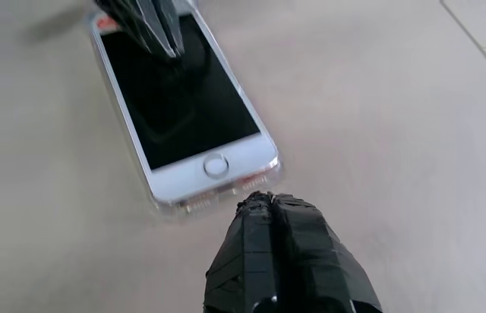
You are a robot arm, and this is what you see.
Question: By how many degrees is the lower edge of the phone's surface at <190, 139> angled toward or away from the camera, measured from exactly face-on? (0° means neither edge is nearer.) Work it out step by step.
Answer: Normal (right, down, forward): (0.13, -0.49, -0.86)
Result: 33° toward the camera

